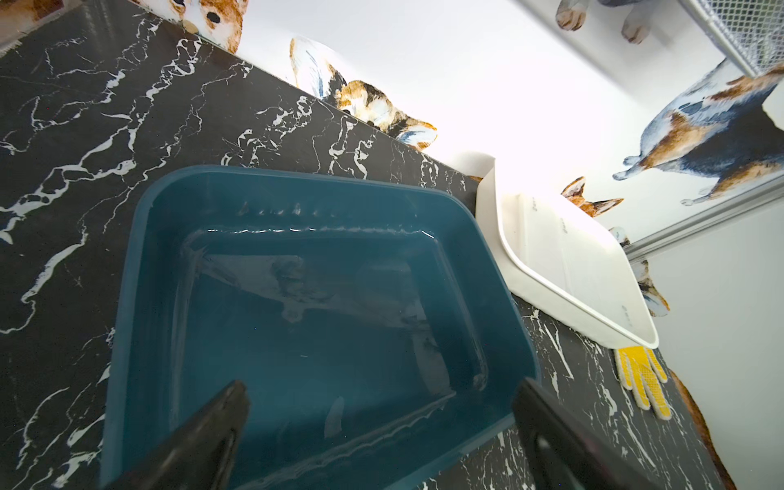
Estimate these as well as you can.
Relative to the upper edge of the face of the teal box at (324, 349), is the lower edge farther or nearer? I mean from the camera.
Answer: Nearer
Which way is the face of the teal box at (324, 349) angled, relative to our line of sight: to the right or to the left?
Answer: Right
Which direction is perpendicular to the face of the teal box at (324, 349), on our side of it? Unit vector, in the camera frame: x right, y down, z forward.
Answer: (0.47, -0.46, -0.75)
